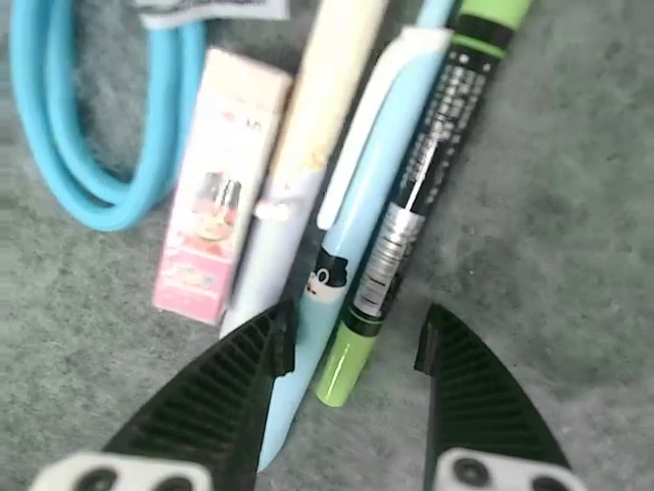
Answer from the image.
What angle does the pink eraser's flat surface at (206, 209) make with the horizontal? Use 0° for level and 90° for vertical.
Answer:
2 deg
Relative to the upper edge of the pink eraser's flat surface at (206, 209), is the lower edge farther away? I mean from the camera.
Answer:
yes
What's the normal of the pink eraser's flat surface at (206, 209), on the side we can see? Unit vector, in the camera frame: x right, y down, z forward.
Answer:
(0.01, 0.36, -0.93)
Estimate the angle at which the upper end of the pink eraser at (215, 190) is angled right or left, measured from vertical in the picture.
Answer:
right by 15 deg
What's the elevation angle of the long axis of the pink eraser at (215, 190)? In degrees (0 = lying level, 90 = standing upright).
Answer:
2 deg
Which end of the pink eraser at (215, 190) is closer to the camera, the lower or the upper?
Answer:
the upper end
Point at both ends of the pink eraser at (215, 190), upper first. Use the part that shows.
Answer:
(250, 59) and (181, 318)
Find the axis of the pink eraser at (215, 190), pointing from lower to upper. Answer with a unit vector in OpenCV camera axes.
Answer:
(0.33, -0.88, -0.33)
